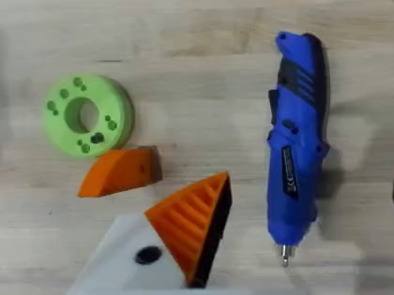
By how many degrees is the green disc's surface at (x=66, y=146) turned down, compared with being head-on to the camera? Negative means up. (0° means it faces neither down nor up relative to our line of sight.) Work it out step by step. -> Normal (right, down, forward): x=-0.37, y=0.02, z=-0.93
Result: 1
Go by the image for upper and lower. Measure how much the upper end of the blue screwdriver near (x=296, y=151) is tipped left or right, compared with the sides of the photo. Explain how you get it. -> Ends: upper (x=306, y=33); lower (x=286, y=266)
Result: Right by 5 deg
